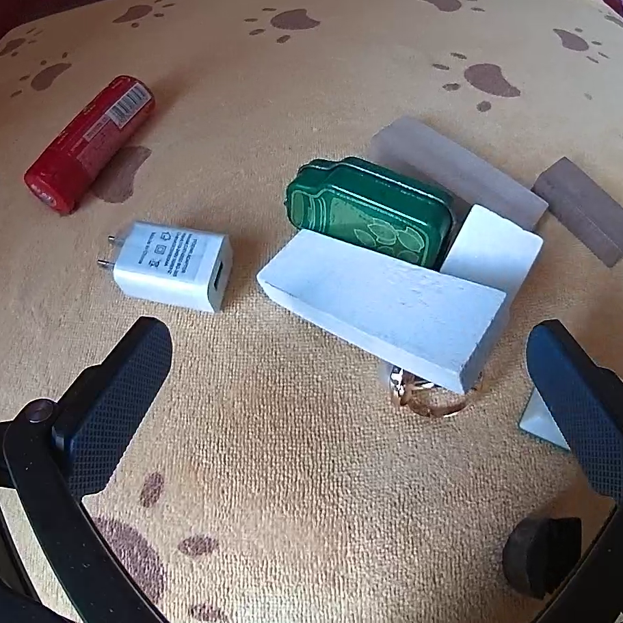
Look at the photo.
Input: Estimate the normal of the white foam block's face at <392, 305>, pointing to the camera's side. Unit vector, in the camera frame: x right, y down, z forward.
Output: [-0.36, -0.60, -0.71]
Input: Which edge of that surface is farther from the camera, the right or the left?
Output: The left edge
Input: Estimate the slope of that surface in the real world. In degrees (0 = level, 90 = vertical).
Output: 23 degrees
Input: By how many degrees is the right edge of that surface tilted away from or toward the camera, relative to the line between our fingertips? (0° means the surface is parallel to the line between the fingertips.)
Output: Toward the camera by 19 degrees
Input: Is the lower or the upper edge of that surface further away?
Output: The upper edge
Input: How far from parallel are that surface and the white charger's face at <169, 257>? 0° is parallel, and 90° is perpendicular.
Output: 26 degrees
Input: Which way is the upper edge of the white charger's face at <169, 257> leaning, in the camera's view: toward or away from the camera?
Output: Away from the camera
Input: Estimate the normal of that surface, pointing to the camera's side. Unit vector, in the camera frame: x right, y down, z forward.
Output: [-0.03, -0.40, -0.92]
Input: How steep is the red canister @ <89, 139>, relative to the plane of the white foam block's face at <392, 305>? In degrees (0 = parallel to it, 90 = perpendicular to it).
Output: 7 degrees
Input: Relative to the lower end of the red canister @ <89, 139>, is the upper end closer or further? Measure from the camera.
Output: Further
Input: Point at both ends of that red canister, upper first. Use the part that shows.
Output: <143, 82> and <40, 200>
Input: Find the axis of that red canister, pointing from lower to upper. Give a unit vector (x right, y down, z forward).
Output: [0.31, -0.87, 0.39]
